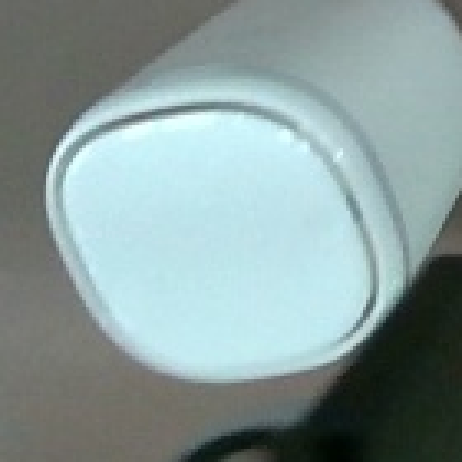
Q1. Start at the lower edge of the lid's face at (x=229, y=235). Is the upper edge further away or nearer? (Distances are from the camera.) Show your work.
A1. Normal (right, down, forward): [-0.40, 0.59, -0.70]
Result: nearer

